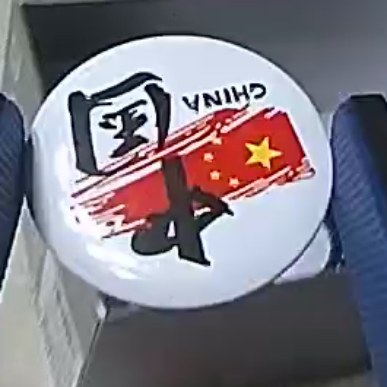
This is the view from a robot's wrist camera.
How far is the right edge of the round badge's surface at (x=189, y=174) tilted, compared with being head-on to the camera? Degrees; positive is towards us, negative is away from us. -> 0
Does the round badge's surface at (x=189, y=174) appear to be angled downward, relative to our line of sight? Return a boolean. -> false
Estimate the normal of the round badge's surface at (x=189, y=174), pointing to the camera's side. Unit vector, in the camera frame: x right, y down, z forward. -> x=0.01, y=-0.42, z=-0.91
